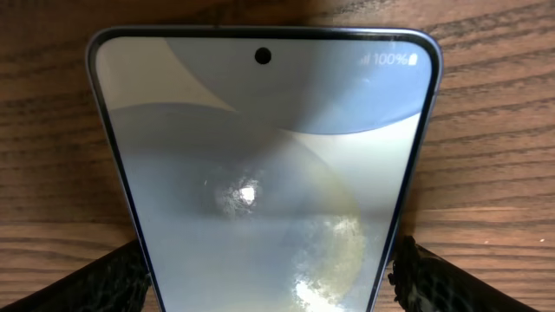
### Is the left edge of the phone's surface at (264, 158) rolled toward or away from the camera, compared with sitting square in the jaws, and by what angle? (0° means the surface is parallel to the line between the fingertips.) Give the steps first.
Normal (right, down, forward): x=-0.01, y=0.43, z=-0.90
Line between the fingertips: x=1.00, y=0.01, z=0.00
Result: 0 degrees

